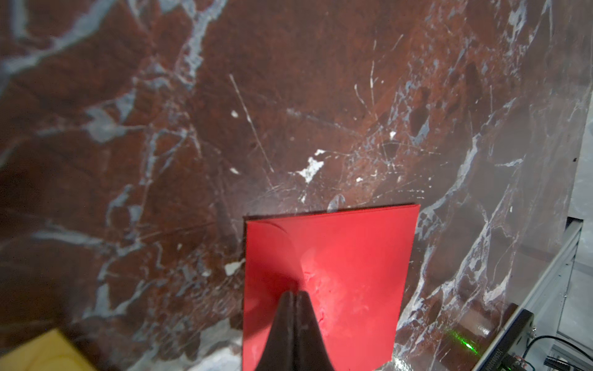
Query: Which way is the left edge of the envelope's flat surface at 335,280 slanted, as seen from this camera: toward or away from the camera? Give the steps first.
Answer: Normal (right, down, forward): x=0.46, y=0.20, z=-0.87
Result: toward
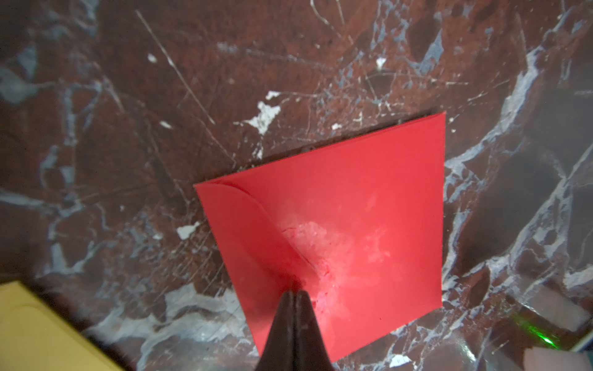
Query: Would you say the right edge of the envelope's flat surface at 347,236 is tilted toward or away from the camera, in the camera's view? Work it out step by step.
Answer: Normal (right, down, forward): x=0.27, y=0.24, z=-0.93
Result: away
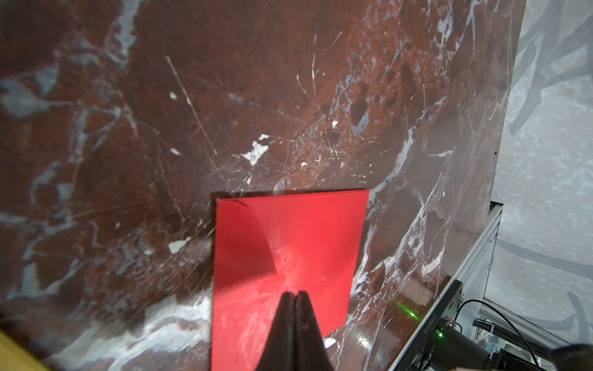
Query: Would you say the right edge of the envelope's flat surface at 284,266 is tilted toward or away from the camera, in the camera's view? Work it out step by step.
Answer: Normal (right, down, forward): x=0.57, y=0.22, z=-0.79
Result: away
